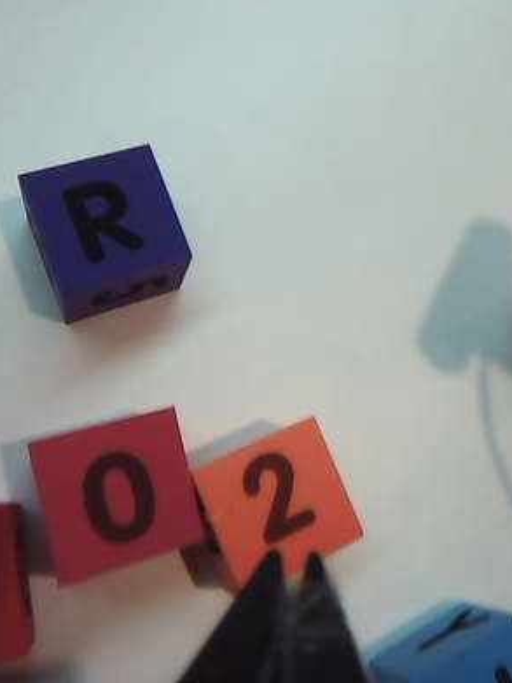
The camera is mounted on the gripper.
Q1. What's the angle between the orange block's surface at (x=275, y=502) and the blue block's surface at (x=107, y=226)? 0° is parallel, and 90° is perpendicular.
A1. 1°

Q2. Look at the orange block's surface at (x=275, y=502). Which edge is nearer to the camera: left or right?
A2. Left

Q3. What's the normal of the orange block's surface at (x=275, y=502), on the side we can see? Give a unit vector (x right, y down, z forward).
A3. (0.18, -0.18, -0.97)

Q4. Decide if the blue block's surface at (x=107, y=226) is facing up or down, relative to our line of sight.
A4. Up

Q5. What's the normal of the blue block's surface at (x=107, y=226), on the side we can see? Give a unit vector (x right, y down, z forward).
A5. (0.18, -0.17, -0.97)

